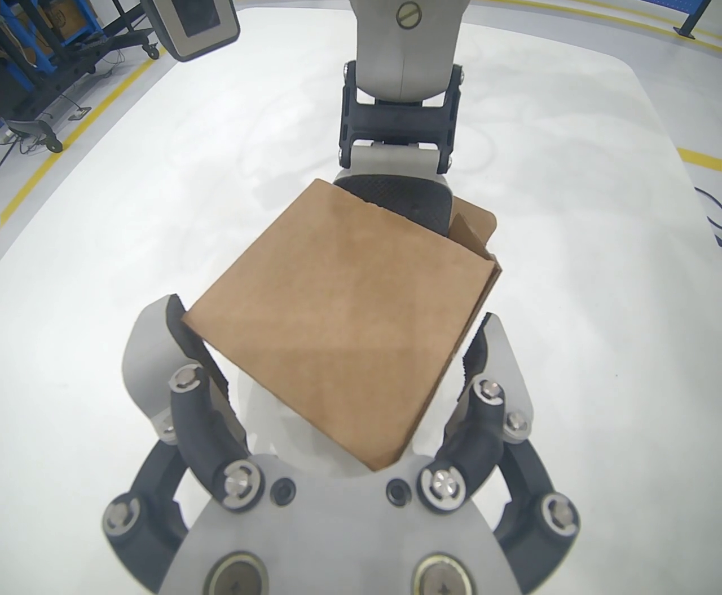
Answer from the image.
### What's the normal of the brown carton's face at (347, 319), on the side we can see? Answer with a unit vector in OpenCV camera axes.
[0.05, -0.35, -0.94]

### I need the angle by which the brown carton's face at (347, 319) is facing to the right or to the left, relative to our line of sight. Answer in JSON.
{"direction": "none", "degrees": 0}

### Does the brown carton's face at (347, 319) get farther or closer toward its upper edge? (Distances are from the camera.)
farther

